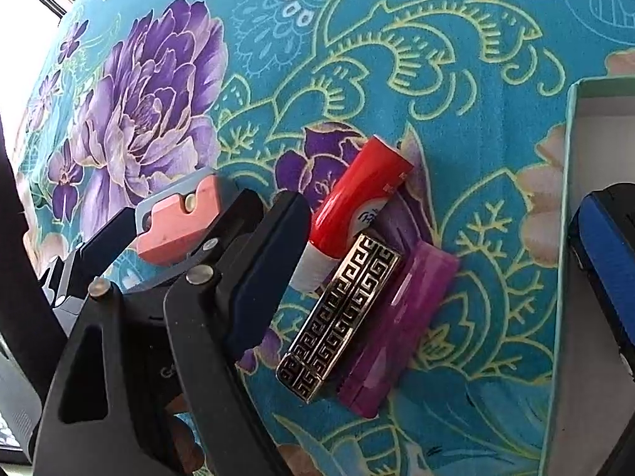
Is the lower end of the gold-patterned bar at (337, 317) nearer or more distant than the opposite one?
more distant

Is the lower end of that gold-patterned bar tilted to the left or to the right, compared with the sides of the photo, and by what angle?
31 deg left

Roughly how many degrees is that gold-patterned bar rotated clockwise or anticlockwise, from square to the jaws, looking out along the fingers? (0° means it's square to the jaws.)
35 deg clockwise

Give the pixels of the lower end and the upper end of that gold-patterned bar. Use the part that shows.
(290, 393) and (383, 239)

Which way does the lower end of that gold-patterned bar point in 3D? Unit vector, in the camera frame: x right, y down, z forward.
(-0.51, 0.85, 0.13)

